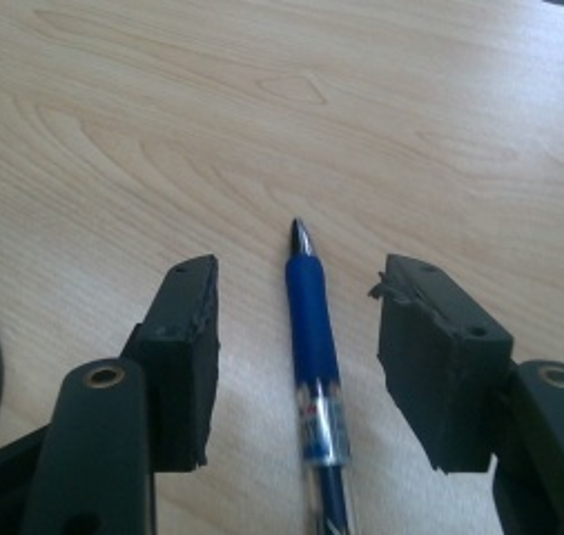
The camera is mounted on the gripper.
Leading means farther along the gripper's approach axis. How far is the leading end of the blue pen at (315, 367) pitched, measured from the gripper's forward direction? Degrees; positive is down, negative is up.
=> -42
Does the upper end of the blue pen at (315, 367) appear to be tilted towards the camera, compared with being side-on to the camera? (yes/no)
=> no
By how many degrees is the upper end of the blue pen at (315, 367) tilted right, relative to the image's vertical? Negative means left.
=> -7
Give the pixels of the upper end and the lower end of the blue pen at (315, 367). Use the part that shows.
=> (297, 219) and (336, 534)
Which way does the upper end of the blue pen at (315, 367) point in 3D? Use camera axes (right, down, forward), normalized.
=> [-0.08, -0.86, 0.50]
